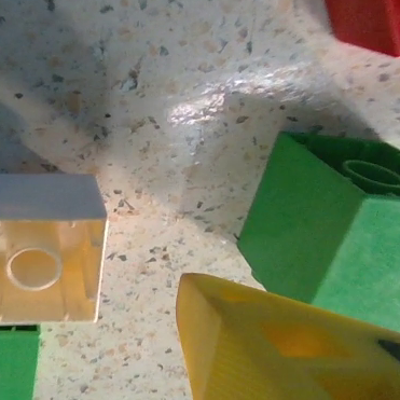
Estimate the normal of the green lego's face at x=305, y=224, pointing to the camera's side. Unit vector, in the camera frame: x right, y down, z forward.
[-0.89, -0.02, -0.45]
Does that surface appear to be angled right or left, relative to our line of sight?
left
